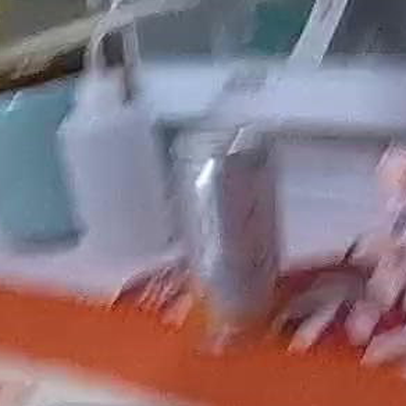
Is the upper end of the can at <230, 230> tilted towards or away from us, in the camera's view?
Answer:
towards
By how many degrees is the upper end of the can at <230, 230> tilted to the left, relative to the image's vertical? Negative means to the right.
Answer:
7
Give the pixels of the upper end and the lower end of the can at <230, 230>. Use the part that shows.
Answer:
<218, 128> and <243, 334>
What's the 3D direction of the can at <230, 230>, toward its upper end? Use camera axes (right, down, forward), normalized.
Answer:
[-0.13, -0.97, -0.18]
